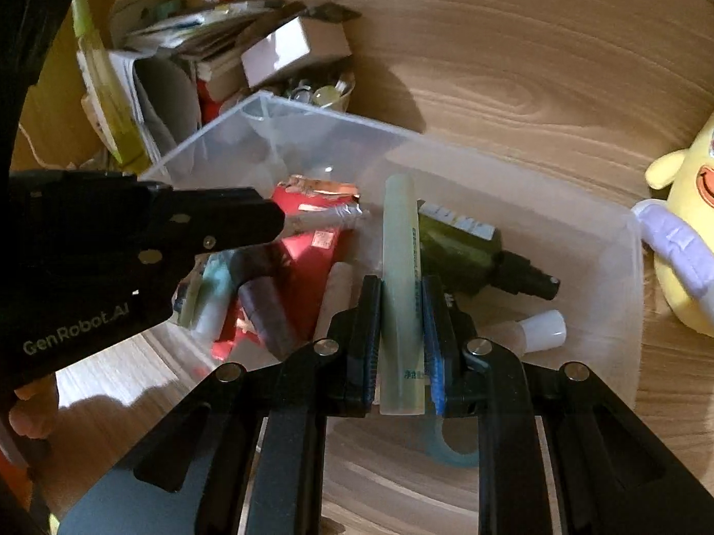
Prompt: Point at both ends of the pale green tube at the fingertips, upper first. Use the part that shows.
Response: (399, 174) and (401, 414)

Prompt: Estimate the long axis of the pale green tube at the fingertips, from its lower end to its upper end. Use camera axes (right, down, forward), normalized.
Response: (0.07, -0.87, 0.48)

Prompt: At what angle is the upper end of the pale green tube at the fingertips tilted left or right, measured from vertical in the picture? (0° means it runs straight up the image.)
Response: 0°

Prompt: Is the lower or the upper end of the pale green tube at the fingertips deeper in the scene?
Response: the upper end

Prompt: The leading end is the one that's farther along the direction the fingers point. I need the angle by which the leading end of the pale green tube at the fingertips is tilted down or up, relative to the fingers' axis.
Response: 35° up

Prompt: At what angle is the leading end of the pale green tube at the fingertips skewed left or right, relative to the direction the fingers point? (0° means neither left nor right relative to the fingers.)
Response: 0°

